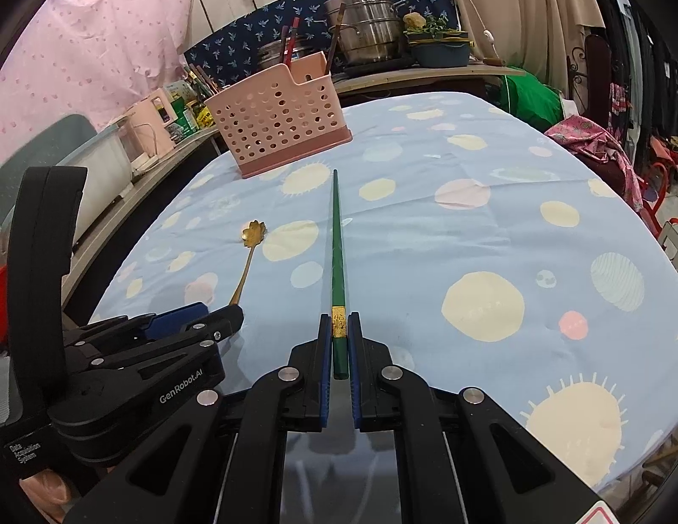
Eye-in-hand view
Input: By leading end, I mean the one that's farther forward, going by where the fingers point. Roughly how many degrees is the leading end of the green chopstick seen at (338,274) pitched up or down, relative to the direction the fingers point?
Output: 22° up
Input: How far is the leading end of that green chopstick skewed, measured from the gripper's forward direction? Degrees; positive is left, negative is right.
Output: 2
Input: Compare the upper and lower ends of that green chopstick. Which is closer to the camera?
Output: The lower end
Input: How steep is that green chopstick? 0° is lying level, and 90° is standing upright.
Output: 6°
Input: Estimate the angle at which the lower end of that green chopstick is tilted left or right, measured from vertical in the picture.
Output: 2° right
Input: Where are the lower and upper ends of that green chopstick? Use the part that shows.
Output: (342,379) and (335,169)
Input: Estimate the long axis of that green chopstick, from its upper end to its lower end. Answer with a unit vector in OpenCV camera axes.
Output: (0.02, 0.61, -0.79)
